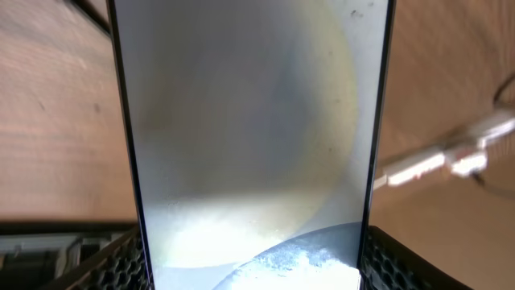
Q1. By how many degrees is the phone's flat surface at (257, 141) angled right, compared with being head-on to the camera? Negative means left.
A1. 4

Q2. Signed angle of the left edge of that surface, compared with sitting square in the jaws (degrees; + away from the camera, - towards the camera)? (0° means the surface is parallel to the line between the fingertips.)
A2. -4

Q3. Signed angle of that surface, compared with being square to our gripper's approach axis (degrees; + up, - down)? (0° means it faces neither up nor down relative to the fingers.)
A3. 7

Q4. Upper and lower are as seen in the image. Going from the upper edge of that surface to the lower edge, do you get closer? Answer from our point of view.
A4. no

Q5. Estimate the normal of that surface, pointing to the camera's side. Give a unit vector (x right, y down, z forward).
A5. [0.07, 0.32, -0.94]

